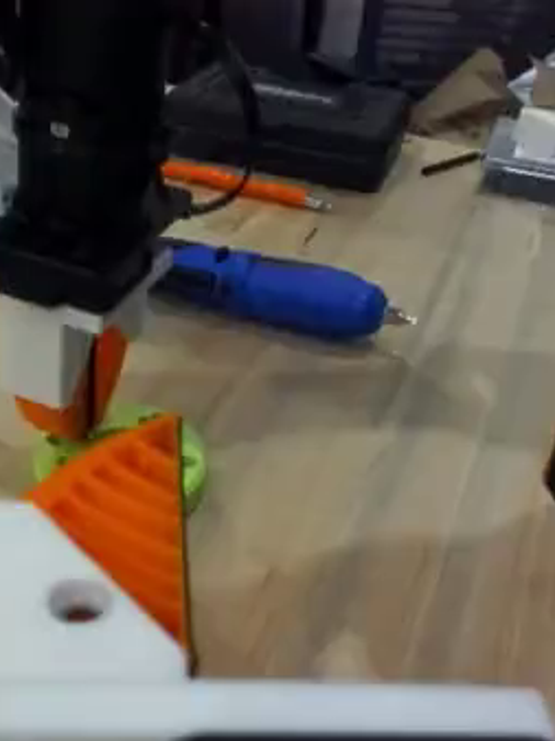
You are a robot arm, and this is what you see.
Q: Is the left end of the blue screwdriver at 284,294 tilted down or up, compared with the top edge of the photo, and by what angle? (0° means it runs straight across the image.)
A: 13° up
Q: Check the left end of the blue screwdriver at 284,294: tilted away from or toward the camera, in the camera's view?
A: Away
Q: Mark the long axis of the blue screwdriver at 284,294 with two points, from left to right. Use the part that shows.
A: 159,264 and 414,324
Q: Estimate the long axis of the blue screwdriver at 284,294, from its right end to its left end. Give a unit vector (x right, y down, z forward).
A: x=-0.95, y=-0.26, z=0.18
